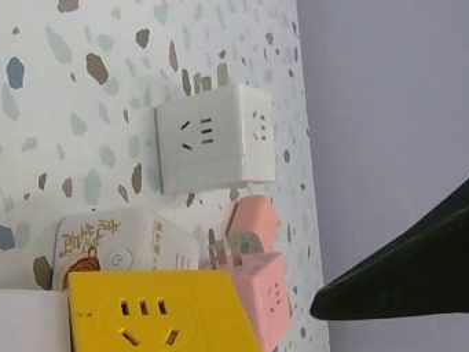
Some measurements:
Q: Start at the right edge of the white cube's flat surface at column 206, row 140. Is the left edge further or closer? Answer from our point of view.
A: further
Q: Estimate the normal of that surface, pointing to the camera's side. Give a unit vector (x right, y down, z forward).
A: [-0.37, -0.01, -0.93]
